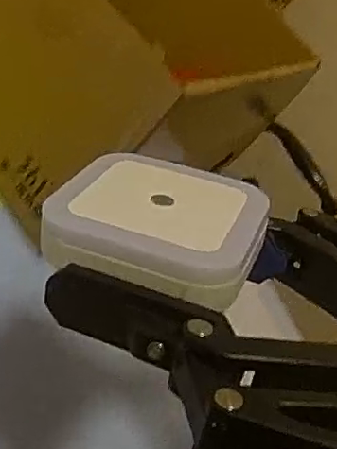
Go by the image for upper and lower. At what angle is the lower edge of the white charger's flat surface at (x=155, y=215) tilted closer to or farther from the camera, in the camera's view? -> 60 degrees closer.
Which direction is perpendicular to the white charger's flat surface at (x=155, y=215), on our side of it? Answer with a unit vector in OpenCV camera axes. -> x=0.11, y=-0.86, z=-0.50
